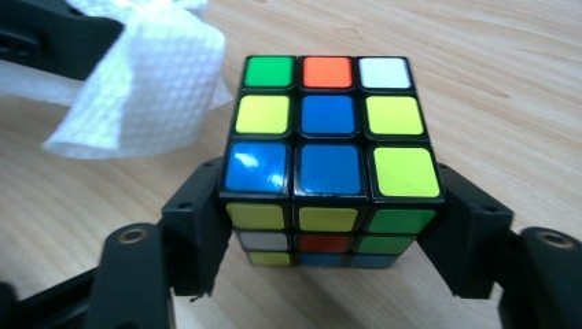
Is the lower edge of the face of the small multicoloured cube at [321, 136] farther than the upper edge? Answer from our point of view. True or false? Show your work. Normal (right, down, forward): x=-0.02, y=-0.54, z=-0.84
Result: false
